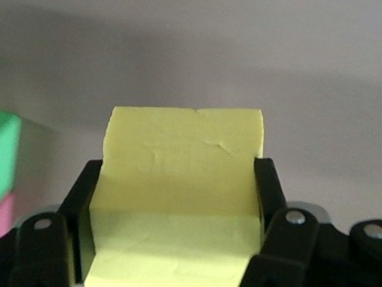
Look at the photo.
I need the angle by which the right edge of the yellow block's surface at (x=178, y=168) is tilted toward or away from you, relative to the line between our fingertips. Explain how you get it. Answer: Normal (right, down, forward): x=0.02, y=-0.78, z=-0.63
Line between the fingertips: x=1.00, y=-0.01, z=-0.03
Result: away from me by 3°
